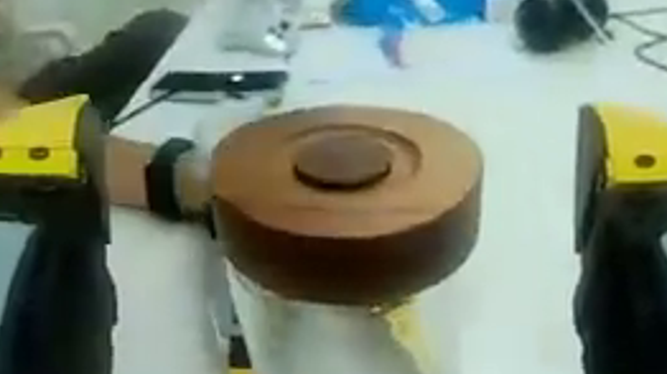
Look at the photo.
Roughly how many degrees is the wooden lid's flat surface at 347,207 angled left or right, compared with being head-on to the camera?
0°.
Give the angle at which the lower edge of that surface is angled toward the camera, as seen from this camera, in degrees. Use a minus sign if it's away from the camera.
48
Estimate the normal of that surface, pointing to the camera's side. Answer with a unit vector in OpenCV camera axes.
[-0.01, -0.76, -0.64]
